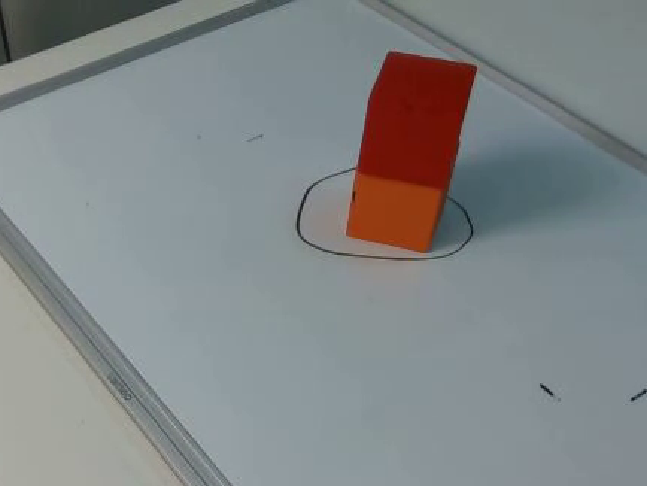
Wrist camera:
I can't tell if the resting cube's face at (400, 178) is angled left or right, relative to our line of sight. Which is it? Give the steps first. Normal (right, down, forward): [-0.25, 0.61, -0.75]
Result: Left
